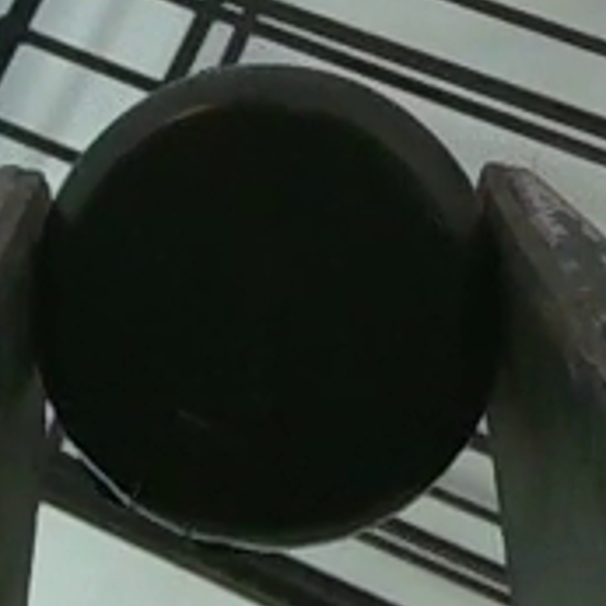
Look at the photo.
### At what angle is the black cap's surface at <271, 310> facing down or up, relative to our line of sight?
5° down

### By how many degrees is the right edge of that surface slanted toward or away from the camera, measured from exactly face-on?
3° toward the camera

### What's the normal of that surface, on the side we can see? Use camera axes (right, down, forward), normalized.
x=-0.04, y=0.08, z=-1.00

